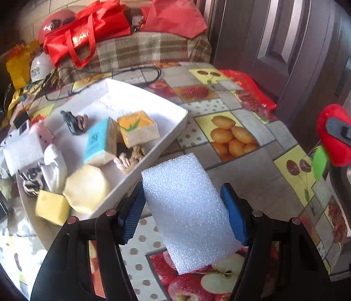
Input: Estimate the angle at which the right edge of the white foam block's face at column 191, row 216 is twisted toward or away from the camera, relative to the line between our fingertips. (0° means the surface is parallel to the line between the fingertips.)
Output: toward by 6°
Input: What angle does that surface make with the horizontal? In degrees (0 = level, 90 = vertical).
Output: 10°
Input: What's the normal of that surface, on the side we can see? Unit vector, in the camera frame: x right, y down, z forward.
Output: [-0.13, -0.56, -0.82]
